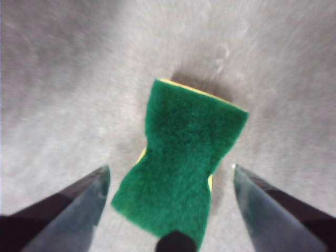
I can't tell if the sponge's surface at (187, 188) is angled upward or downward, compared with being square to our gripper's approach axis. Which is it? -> up
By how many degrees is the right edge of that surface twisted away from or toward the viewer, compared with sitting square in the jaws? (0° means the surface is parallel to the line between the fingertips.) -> toward by 2 degrees
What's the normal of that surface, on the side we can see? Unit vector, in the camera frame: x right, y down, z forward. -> (-0.05, 0.04, -1.00)
